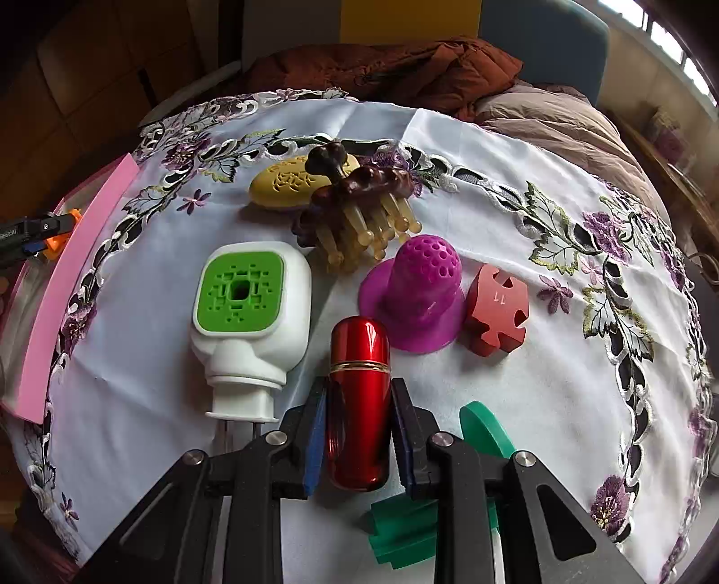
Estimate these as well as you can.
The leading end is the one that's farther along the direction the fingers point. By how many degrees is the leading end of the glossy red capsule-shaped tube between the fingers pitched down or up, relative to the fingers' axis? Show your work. Ends: upper (x=362, y=316); lower (x=357, y=491)
Axis, lower to upper (right, down, forward): x=0.03, y=-0.92, z=0.39
Fingers: x=-0.01, y=-0.18, z=0.98
Result: 57 deg up
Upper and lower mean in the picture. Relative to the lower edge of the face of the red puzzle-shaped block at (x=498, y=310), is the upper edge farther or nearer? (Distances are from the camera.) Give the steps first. Normal (right, down, forward): x=0.02, y=-0.50, z=-0.86
Result: Farther
